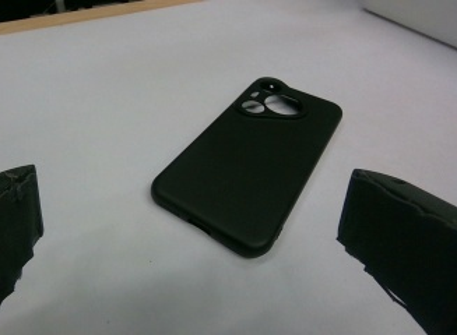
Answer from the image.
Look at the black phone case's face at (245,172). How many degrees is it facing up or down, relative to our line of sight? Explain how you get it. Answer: Normal (right, down, forward): x=0.17, y=-0.68, z=-0.71
Result: up by 43°
